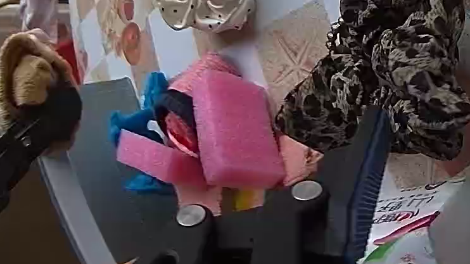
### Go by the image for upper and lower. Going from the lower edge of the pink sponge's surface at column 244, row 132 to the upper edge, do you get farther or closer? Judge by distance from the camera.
Farther

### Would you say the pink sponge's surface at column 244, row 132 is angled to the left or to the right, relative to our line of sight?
Right

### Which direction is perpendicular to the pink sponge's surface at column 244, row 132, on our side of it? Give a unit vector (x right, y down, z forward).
(0.42, -0.49, -0.76)

